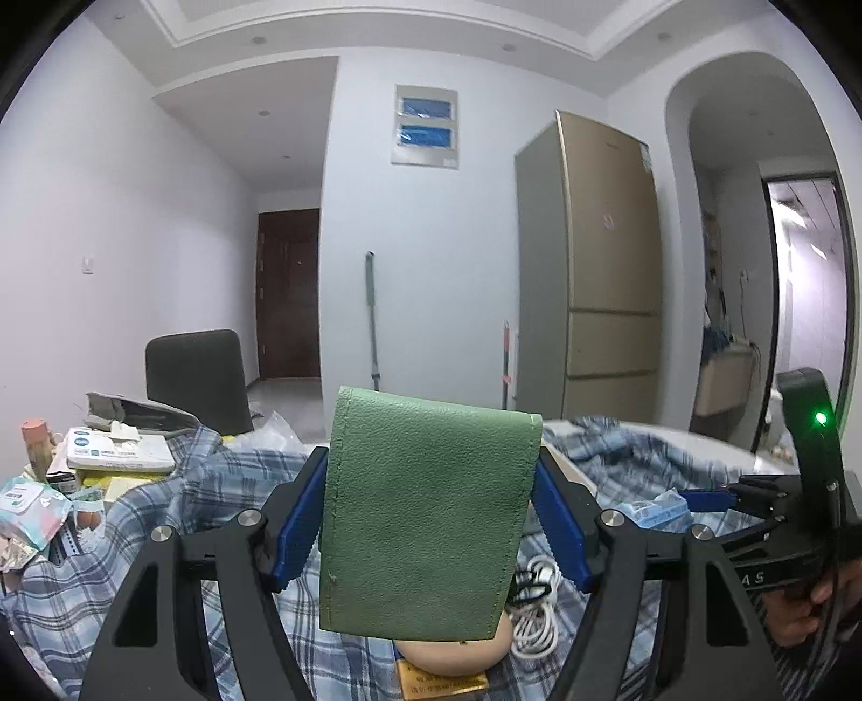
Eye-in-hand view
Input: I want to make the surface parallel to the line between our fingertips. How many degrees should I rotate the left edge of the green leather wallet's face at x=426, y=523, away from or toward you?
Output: turn it 6 degrees away from me
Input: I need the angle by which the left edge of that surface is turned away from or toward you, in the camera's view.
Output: 6 degrees toward
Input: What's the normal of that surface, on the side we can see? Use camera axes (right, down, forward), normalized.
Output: x=0.12, y=-0.18, z=-0.98
